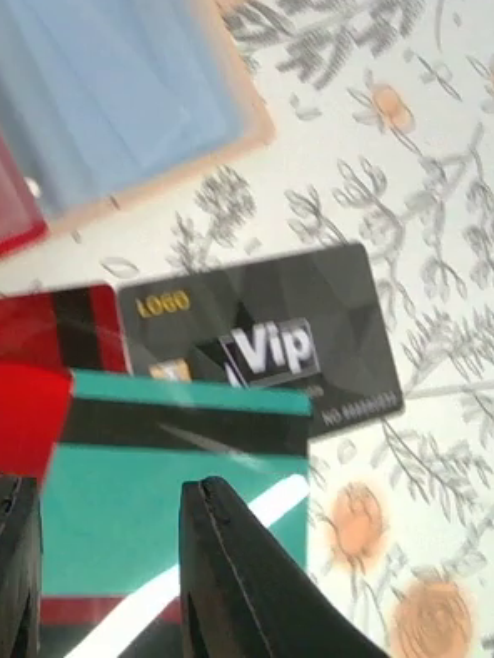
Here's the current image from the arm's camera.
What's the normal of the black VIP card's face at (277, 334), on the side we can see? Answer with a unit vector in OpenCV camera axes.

(0.52, -0.10, -0.85)

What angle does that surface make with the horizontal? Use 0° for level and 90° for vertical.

1 deg

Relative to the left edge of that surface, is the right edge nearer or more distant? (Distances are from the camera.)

More distant

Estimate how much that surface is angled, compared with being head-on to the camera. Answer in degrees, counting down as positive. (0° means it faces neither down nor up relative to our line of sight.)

-6

